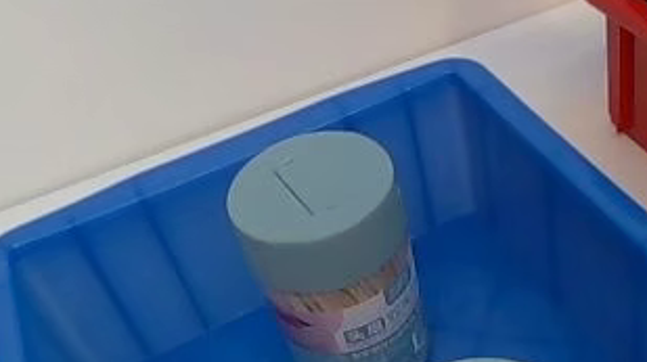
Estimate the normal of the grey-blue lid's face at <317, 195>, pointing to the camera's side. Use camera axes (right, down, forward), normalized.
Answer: x=-0.20, y=-0.75, z=-0.63
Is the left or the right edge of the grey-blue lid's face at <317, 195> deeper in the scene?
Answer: The left edge.
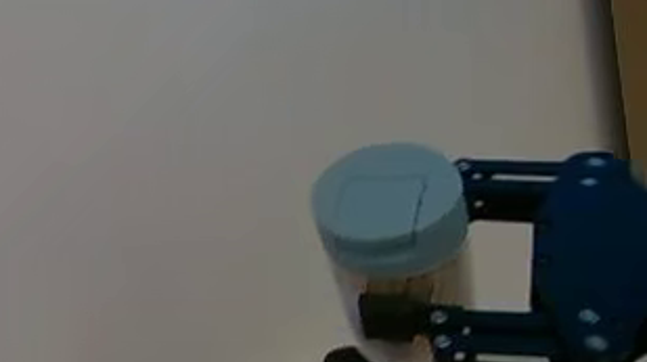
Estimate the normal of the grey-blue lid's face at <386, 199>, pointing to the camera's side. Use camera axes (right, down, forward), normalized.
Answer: x=-0.14, y=-0.74, z=-0.66
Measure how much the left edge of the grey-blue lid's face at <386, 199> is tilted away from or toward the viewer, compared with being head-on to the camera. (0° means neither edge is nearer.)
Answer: 8 degrees away from the viewer.
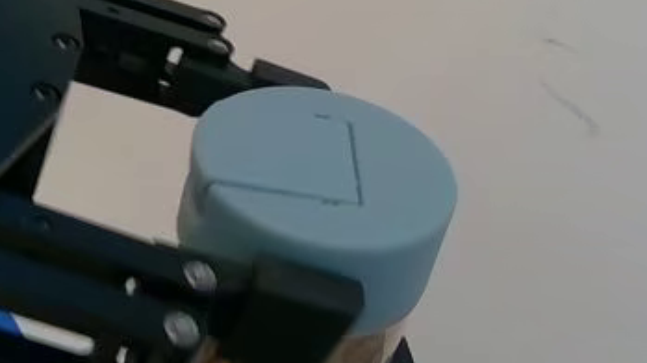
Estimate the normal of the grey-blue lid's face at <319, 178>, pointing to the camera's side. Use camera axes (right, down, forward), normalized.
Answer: x=0.26, y=-0.75, z=-0.61
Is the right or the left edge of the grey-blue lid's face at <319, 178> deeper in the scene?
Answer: The right edge.
